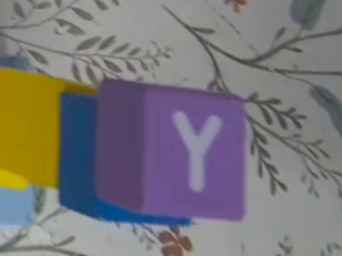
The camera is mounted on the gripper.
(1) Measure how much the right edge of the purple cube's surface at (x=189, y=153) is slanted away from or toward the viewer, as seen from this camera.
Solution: Away from the viewer by 44 degrees.
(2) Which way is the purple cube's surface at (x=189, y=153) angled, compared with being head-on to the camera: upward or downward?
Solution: Downward.
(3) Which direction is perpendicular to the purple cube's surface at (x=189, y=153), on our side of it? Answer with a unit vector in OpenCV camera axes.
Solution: (0.68, 0.11, -0.72)
